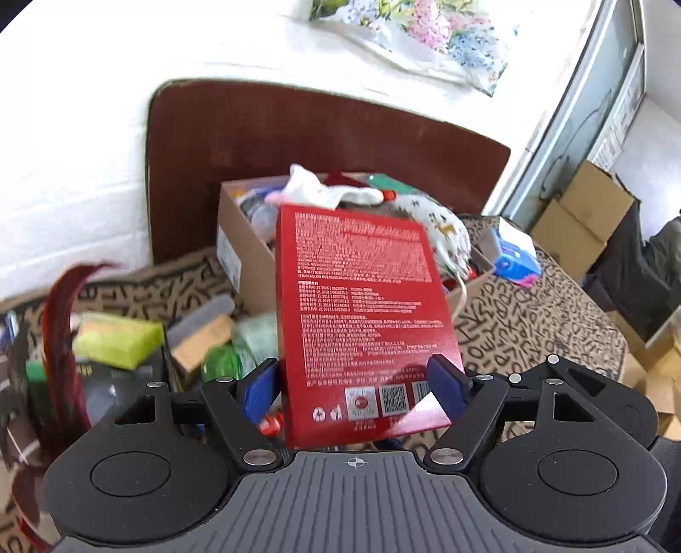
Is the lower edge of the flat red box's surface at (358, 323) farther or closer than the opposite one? closer
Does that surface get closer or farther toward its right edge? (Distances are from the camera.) farther
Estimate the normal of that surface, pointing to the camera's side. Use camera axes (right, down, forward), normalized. (0.27, -0.42, -0.87)
